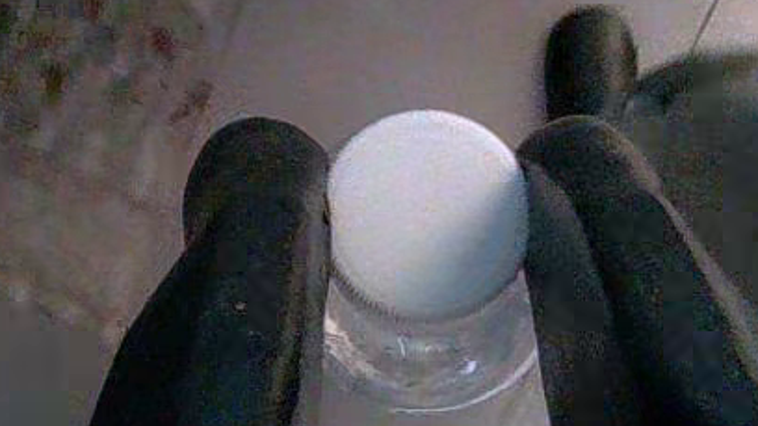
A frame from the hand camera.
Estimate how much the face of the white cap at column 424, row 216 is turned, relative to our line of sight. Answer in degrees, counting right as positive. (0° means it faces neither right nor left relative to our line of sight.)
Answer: 9
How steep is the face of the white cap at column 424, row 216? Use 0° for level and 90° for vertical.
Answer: 26°
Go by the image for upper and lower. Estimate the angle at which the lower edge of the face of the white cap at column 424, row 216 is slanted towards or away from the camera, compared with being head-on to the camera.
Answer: 4° towards
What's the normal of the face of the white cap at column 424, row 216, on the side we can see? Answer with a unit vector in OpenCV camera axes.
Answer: x=0.10, y=-0.08, z=-0.99
